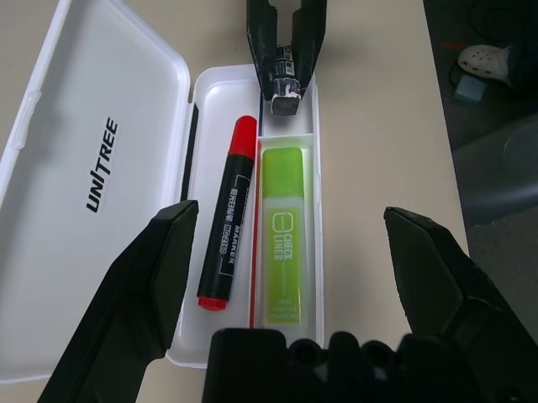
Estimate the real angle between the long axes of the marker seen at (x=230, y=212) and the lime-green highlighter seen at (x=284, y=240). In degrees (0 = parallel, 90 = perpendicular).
8°
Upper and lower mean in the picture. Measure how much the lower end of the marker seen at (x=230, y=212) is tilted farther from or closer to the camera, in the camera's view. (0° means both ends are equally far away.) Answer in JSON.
{"direction": "closer", "degrees": 20}
